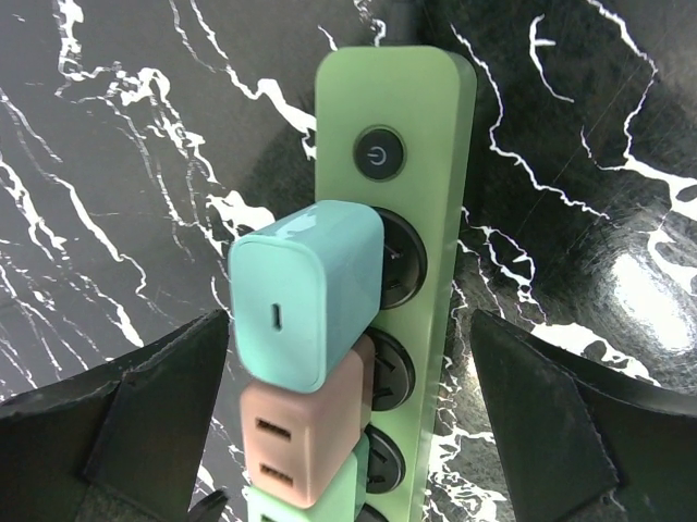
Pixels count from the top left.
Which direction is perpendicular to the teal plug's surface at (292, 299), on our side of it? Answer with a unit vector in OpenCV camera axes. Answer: x=-0.39, y=0.33, z=-0.86
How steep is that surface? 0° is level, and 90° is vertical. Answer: 1 deg
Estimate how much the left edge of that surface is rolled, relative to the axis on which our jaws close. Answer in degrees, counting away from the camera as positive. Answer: 22
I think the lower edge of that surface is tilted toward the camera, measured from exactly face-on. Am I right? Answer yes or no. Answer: no
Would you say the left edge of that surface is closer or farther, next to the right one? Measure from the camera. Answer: farther
